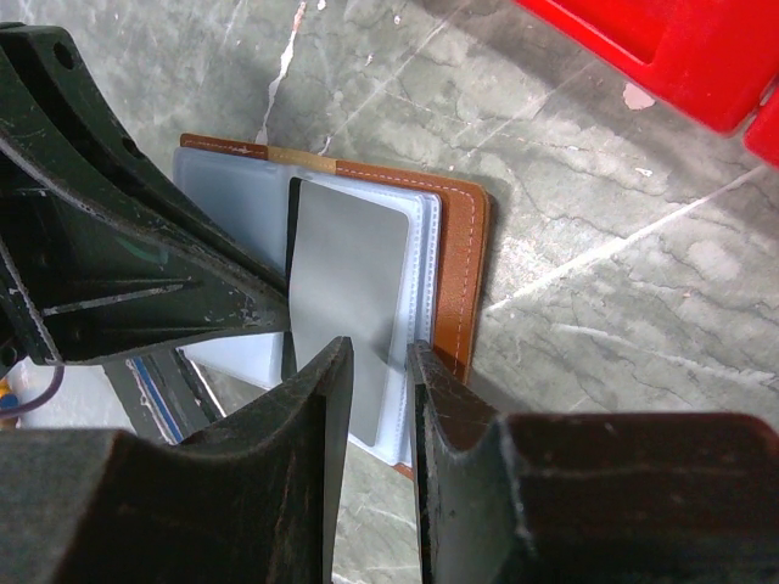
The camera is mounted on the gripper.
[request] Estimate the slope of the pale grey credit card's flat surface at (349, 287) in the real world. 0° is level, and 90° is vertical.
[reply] 7°
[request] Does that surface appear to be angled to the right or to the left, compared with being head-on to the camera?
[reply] to the left
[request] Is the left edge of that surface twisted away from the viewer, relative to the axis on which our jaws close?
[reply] yes
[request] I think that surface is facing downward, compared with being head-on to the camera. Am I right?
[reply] yes
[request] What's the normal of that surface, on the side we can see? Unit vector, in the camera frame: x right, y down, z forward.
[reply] [-0.57, 0.22, -0.79]
